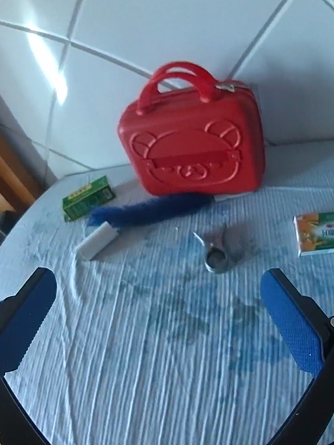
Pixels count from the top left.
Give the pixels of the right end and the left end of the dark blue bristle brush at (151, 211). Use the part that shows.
(214, 199) and (87, 223)

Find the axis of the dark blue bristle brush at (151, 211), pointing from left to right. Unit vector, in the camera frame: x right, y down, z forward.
[0.96, -0.16, -0.25]

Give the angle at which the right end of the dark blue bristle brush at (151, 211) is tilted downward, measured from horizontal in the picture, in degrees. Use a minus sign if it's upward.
-10

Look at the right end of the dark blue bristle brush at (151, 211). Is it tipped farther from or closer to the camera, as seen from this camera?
closer to the camera

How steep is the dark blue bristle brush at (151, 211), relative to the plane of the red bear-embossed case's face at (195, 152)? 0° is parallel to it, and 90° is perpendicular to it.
12°

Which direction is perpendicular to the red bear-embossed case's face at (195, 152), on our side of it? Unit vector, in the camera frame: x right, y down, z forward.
[-0.24, 0.77, -0.60]

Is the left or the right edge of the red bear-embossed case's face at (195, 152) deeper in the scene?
the left edge

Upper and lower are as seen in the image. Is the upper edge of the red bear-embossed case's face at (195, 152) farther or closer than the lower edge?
closer

